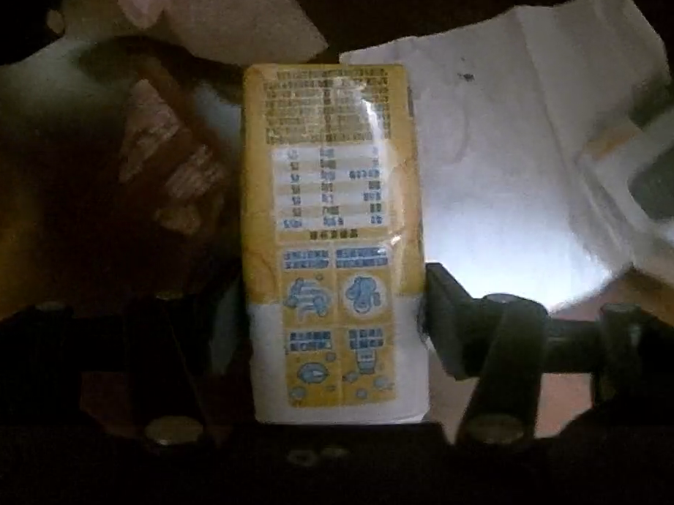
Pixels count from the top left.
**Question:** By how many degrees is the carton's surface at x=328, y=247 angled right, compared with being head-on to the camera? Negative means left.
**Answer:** 2

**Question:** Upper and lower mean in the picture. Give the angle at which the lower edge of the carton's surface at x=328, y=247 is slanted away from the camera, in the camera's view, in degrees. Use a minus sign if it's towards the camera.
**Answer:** 3

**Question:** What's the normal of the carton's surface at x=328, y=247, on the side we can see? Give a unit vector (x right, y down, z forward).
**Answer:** (0.05, 0.05, -1.00)

